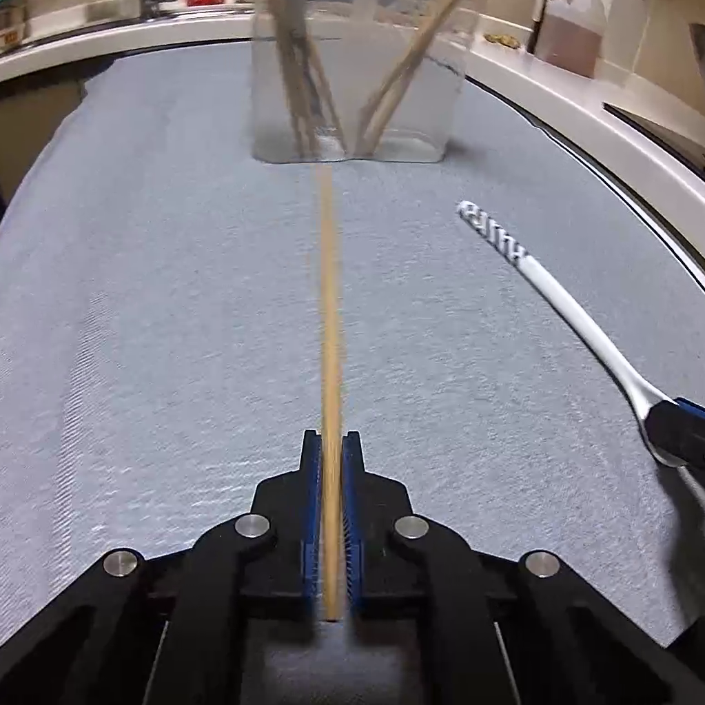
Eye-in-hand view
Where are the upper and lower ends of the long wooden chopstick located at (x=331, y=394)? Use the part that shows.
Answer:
(x=327, y=165) and (x=335, y=620)
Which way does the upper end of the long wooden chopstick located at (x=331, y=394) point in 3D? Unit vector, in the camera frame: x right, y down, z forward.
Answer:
(-0.05, -0.75, 0.66)
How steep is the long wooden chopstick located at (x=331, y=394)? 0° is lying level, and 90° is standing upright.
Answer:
2 degrees
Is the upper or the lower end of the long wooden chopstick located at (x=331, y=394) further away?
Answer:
upper
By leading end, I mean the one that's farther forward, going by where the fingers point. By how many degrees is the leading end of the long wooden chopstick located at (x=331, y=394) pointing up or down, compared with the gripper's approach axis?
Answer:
up by 31 degrees
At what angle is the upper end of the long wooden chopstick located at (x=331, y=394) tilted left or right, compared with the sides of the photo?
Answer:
left by 1 degree
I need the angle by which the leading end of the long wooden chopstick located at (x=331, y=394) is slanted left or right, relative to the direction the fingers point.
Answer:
left by 1 degree
